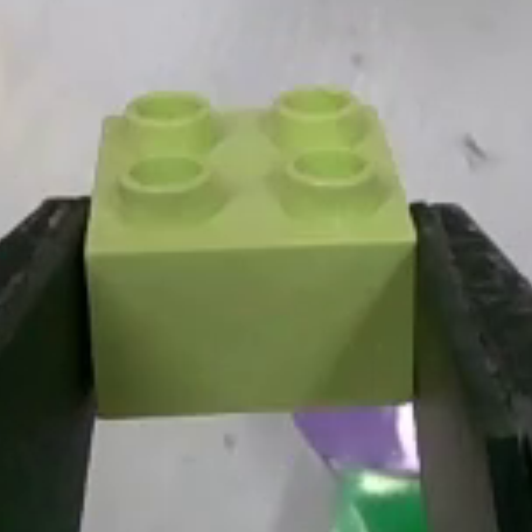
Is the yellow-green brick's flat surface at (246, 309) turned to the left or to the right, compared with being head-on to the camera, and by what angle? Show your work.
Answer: Normal (right, down, forward): (0.00, 0.55, -0.83)
Result: left by 1°
